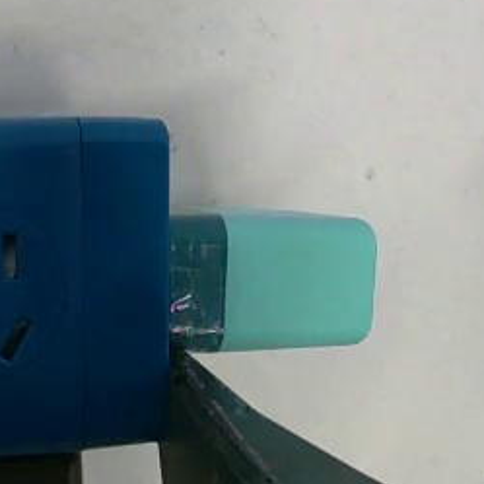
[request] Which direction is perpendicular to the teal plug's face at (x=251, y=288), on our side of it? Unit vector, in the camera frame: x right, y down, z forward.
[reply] [0.46, 0.00, -0.89]
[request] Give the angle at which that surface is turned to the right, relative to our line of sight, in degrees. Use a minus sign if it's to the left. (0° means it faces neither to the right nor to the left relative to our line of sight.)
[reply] 28
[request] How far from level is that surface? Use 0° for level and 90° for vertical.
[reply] 13 degrees
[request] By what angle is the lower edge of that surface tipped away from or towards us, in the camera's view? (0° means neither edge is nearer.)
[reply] Away from us by 3 degrees
